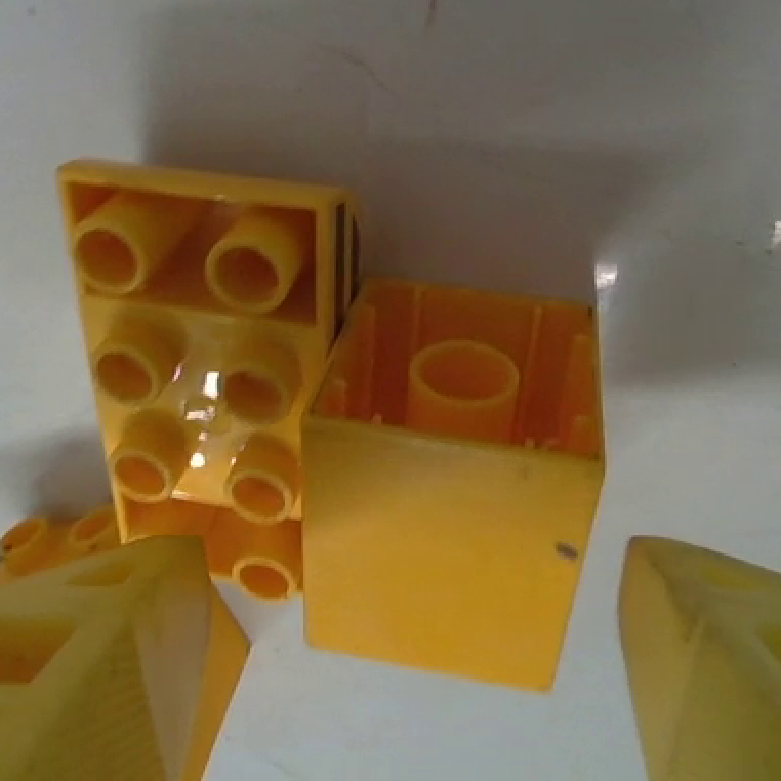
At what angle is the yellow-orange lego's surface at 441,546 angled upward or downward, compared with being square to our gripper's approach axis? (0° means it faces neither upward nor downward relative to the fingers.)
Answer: Down by 4 degrees.
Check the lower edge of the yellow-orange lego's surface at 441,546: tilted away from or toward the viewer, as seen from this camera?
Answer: Away.
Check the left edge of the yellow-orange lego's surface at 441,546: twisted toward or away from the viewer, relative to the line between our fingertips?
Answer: Away.
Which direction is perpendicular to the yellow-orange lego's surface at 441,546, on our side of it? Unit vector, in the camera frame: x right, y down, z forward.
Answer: (-0.20, 0.60, -0.77)
